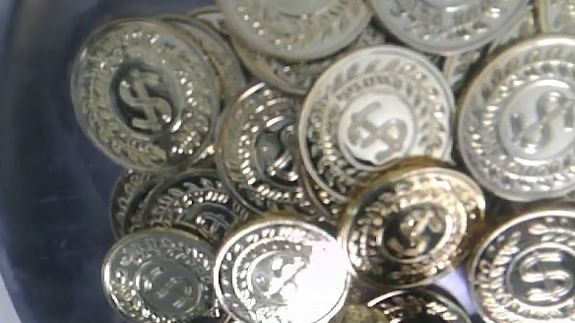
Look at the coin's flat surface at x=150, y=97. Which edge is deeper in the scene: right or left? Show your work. Normal (right, down, forward): x=-0.16, y=0.20, z=-0.97
Result: The left edge.
